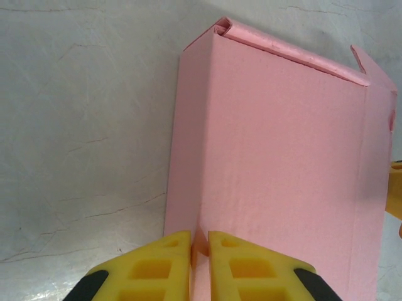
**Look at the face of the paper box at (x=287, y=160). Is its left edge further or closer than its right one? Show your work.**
Normal (right, down, forward): (0.47, 0.04, -0.88)
Result: Closer

